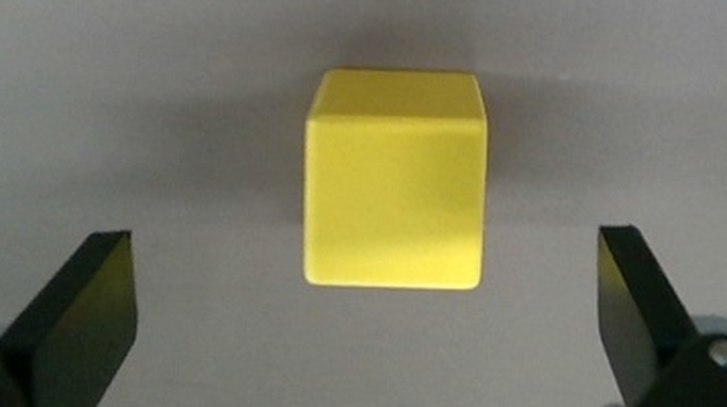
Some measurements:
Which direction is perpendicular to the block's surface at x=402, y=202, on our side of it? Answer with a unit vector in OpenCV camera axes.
(-0.05, 0.40, -0.91)
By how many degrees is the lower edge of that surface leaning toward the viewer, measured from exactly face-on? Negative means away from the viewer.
-24
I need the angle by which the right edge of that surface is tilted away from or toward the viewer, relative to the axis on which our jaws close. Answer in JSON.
{"direction": "none", "degrees": 0}
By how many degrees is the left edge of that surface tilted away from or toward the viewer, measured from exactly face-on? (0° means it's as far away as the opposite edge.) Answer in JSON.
{"direction": "none", "degrees": 0}
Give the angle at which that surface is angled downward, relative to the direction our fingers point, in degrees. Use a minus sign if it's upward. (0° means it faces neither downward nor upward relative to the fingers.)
0
